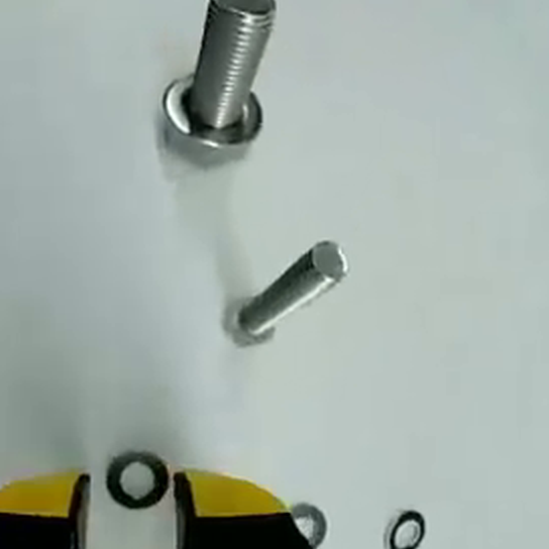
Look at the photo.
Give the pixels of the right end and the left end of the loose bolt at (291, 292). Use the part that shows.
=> (342, 251) and (238, 332)
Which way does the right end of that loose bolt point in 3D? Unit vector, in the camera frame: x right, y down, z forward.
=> (0.34, -0.32, -0.88)
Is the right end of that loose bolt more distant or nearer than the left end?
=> nearer
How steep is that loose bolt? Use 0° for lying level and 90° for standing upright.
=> 89 degrees
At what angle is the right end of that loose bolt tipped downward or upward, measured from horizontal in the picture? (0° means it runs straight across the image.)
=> upward by 38 degrees
